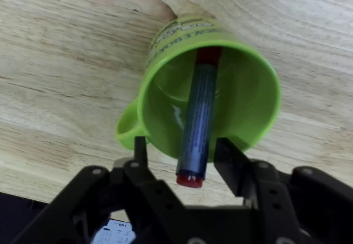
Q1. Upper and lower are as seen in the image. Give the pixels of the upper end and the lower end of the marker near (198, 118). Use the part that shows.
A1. (210, 47) and (187, 186)

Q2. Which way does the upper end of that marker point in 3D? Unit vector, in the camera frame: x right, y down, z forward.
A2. [0.17, -0.88, 0.43]

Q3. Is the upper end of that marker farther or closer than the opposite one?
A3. farther

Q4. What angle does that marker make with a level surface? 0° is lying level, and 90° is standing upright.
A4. 54°

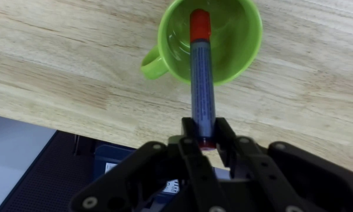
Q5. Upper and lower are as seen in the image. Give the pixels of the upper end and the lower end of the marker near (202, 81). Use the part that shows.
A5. (199, 8) and (205, 149)

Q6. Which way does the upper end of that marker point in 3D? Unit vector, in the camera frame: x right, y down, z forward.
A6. [0.01, -0.92, 0.38]

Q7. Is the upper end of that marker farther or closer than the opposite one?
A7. farther

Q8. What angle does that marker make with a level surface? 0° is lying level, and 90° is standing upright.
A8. 57°

